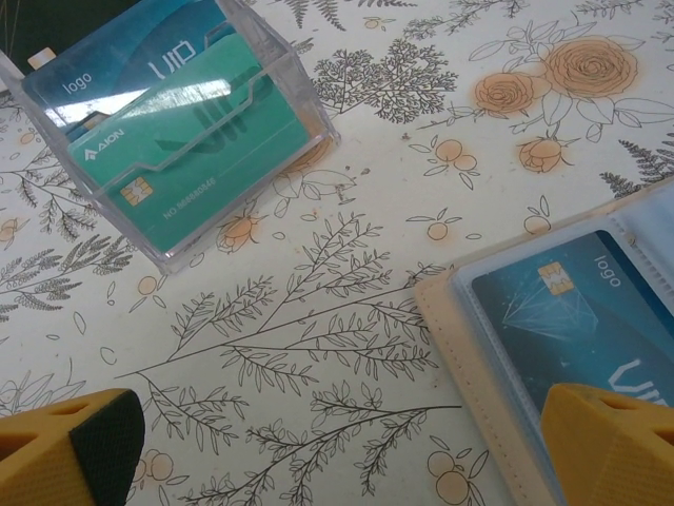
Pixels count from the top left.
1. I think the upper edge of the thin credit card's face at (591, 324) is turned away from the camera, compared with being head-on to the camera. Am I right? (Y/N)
Y
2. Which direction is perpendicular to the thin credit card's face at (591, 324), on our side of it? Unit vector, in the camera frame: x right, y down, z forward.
x=-0.16, y=-0.42, z=-0.89
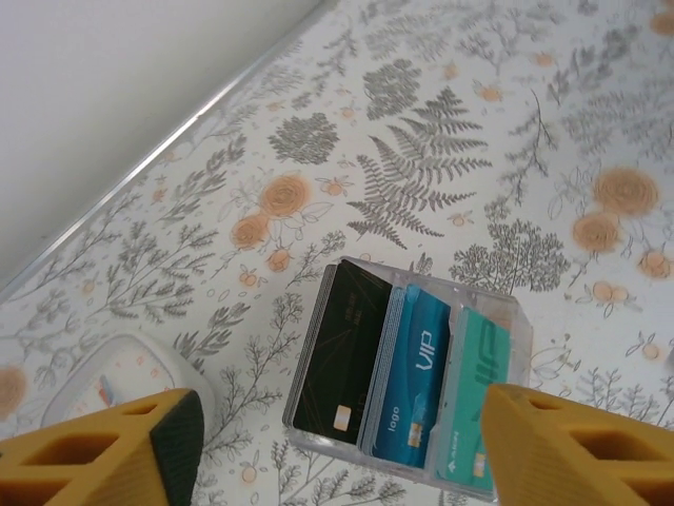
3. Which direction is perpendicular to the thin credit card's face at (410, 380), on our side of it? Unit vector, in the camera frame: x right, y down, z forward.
x=0.59, y=-0.18, z=-0.79
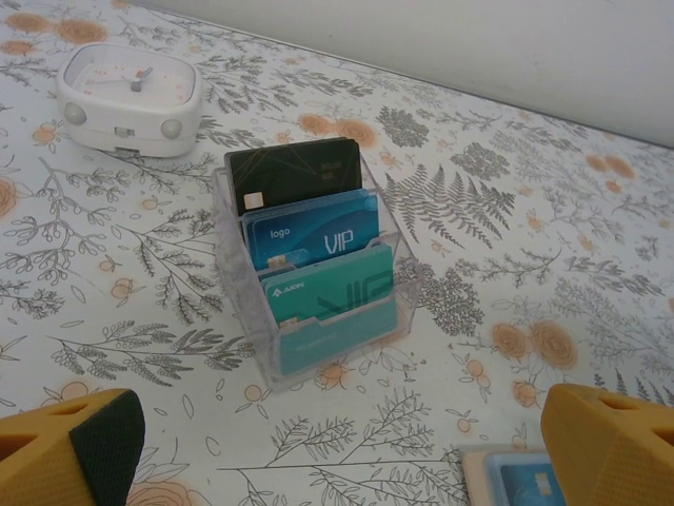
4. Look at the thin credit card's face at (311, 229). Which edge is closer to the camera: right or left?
left
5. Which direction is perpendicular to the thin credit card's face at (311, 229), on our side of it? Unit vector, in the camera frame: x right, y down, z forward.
x=0.54, y=0.18, z=-0.83
